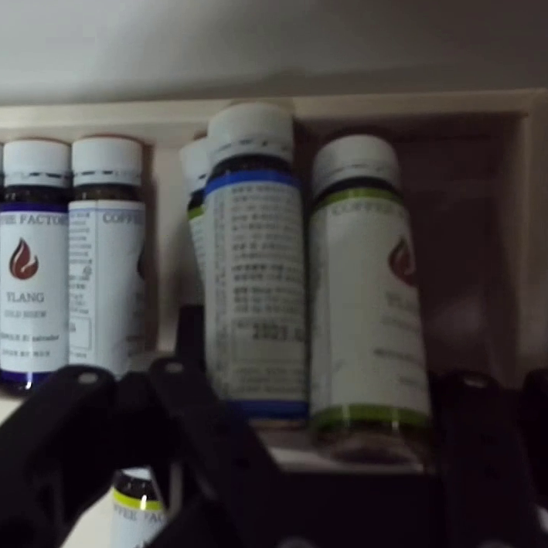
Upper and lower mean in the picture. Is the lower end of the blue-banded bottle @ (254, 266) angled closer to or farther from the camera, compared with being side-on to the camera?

Closer

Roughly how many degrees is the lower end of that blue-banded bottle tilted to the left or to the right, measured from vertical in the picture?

0°

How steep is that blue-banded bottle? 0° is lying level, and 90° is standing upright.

10°

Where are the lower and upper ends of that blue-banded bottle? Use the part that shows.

(253, 428) and (255, 102)

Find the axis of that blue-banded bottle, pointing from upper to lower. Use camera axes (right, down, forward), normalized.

x=0.00, y=0.99, z=-0.16

